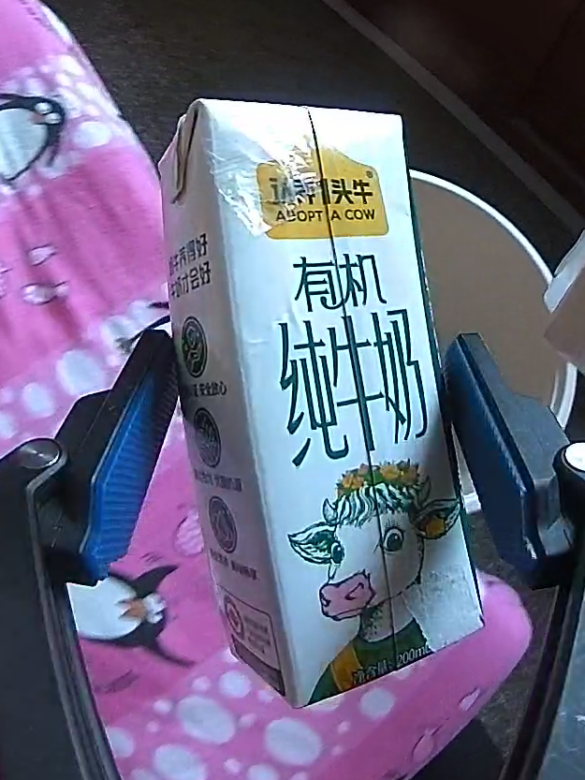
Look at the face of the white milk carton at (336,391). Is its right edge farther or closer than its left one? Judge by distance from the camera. Farther
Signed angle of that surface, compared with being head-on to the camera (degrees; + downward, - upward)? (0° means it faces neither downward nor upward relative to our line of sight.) 0
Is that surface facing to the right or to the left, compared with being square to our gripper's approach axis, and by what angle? Right by 26°
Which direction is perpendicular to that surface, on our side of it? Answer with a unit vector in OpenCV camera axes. x=0.36, y=0.00, z=-0.93
